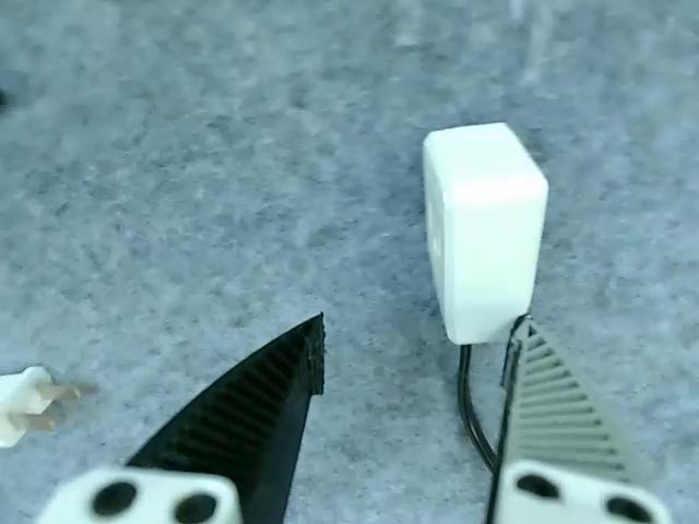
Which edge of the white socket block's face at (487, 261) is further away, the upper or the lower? lower
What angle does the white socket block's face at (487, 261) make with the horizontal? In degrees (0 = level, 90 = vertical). 5°
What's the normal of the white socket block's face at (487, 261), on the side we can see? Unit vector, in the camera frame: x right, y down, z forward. [-0.01, 0.59, -0.81]
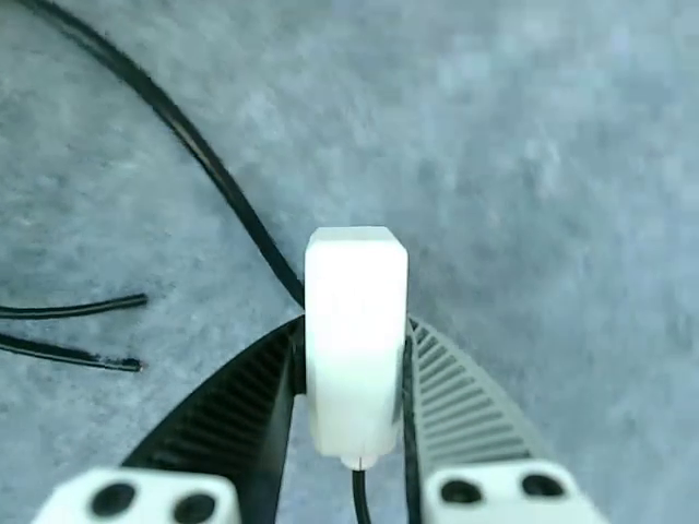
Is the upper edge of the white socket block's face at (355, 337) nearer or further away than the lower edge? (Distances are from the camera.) nearer
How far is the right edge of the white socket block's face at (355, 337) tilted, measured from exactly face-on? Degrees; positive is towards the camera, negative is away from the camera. 1
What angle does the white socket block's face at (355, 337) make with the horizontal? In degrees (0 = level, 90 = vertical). 8°
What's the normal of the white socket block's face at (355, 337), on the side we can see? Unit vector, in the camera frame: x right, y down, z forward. [-0.03, 0.29, -0.96]
